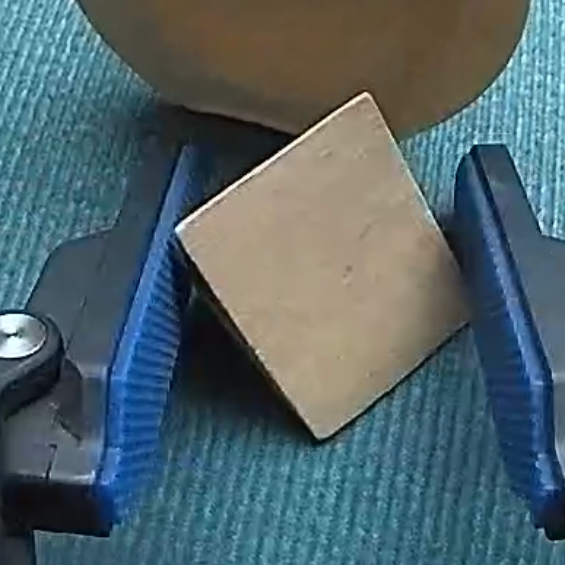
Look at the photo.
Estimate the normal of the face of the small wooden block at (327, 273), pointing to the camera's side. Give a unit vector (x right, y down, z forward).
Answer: x=0.39, y=0.30, z=-0.87
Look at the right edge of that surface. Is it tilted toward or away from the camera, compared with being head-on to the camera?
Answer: Away
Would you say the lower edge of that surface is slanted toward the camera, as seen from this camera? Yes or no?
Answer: No
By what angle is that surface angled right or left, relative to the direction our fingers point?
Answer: 25° right
